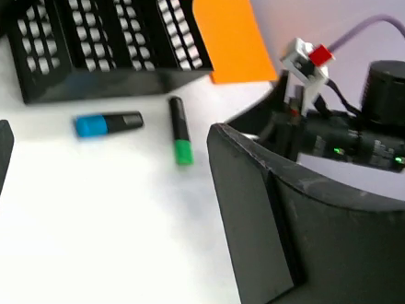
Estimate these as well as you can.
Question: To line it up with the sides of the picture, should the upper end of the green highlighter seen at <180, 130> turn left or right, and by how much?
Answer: Turn it 9 deg right

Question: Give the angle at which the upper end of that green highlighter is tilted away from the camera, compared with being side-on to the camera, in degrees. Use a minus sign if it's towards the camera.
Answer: 18

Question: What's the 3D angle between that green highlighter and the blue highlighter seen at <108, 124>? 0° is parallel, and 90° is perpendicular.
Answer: 74 deg

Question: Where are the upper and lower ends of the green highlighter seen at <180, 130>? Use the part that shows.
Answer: <174, 96> and <186, 165>

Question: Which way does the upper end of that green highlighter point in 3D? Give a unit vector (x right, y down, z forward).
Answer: x=-0.16, y=-0.96, z=0.24

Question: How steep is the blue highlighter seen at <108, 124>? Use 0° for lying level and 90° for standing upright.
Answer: 1 deg

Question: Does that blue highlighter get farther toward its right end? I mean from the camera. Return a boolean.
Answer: True

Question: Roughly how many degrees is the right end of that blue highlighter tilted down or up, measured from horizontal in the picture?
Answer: 8 deg up

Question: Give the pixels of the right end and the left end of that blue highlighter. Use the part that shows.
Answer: <142, 119> and <73, 129>

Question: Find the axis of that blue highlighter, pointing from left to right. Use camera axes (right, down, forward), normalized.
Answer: x=0.53, y=-0.17, z=0.83

